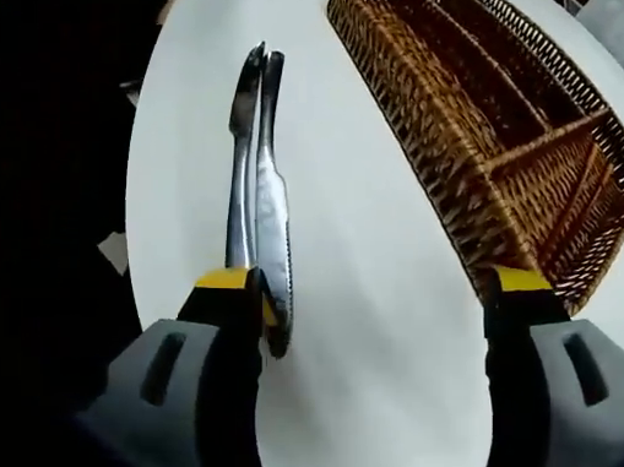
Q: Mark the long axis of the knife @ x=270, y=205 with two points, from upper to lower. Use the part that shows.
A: x=271, y=51 and x=293, y=356
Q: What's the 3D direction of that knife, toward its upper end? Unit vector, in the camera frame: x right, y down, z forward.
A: (-0.13, -0.96, 0.25)
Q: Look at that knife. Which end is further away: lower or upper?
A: Upper
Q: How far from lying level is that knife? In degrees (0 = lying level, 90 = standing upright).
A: 0°
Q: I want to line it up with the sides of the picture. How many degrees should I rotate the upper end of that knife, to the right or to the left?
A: Turn it 4° right
